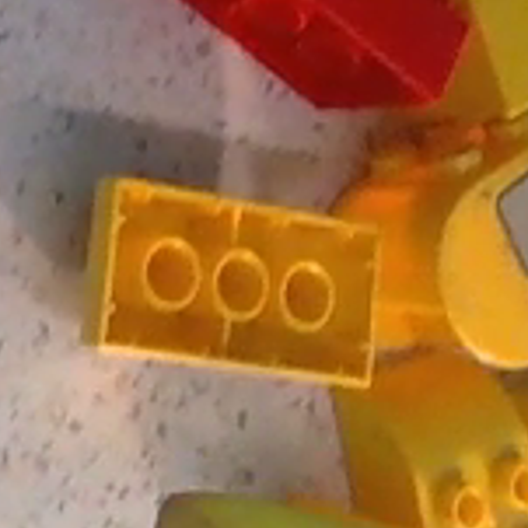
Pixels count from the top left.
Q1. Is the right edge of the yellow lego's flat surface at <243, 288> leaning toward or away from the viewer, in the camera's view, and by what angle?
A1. 36 deg away

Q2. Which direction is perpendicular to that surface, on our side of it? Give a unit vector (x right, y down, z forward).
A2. (0.60, 0.00, -0.80)

